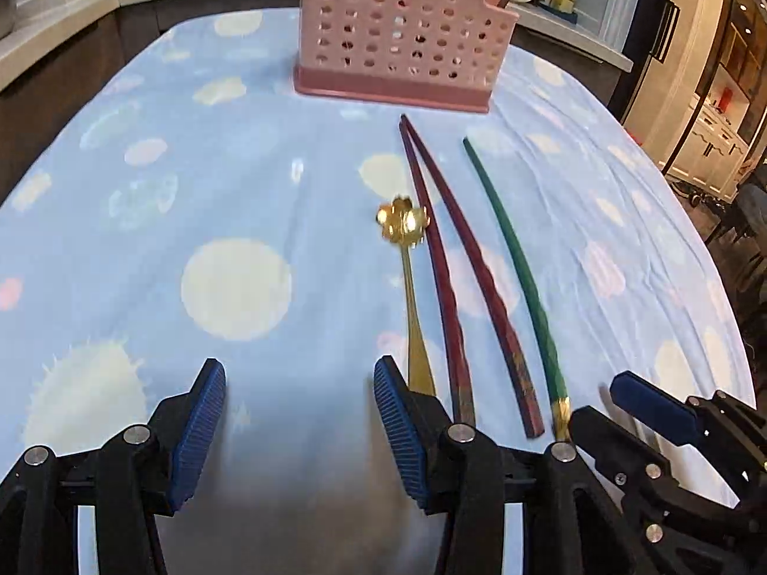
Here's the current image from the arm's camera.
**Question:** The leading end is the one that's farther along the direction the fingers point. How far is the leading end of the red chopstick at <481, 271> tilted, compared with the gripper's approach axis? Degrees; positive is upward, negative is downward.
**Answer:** 39

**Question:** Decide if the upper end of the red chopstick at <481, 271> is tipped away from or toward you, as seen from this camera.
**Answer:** away from me

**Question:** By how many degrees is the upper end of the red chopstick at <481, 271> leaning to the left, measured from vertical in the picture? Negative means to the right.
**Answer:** 23

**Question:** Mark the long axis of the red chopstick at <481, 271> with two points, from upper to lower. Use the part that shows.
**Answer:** <401, 115> and <536, 437>

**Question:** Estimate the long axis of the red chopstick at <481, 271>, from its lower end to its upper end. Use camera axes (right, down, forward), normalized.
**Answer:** x=-0.22, y=-0.83, z=0.51

